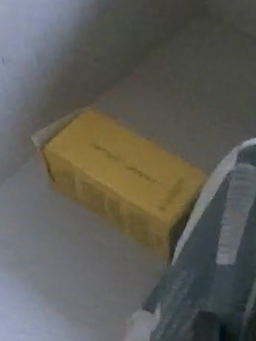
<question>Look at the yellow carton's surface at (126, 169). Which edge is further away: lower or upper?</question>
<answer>the upper edge</answer>
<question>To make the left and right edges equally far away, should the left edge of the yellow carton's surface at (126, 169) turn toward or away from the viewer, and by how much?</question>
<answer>turn it toward the viewer by 2°</answer>
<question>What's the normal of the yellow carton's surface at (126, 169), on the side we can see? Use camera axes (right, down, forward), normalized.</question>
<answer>[-0.02, -0.59, -0.81]</answer>
